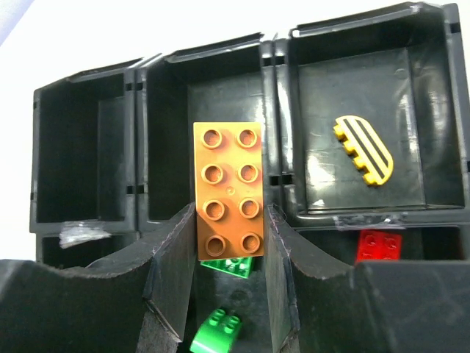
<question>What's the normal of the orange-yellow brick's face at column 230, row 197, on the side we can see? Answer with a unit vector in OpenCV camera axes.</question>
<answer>(0.08, 0.01, -1.00)</answer>
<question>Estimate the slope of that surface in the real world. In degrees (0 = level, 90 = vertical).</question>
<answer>23 degrees.</answer>
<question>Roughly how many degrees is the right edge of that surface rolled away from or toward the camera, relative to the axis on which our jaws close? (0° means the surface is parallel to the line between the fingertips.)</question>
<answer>Away by 7 degrees.</answer>
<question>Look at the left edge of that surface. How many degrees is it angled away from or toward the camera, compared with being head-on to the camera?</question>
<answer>Toward by 4 degrees.</answer>
